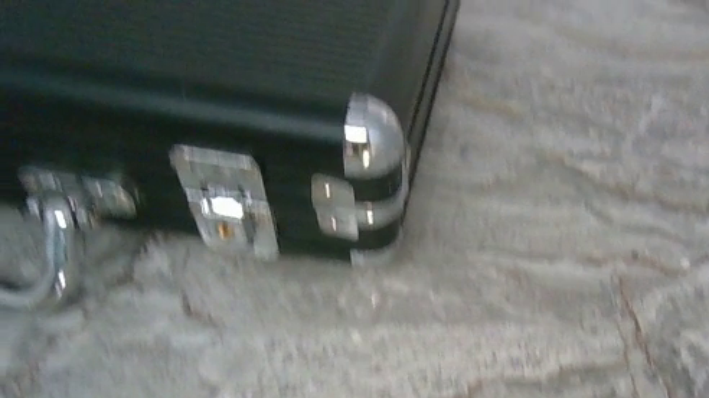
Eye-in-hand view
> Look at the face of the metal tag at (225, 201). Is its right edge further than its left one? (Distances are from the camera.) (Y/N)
N
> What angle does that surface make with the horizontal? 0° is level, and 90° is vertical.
87 degrees
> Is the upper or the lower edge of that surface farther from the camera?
lower
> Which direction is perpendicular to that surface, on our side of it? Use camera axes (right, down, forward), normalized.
x=-0.24, y=0.63, z=-0.74
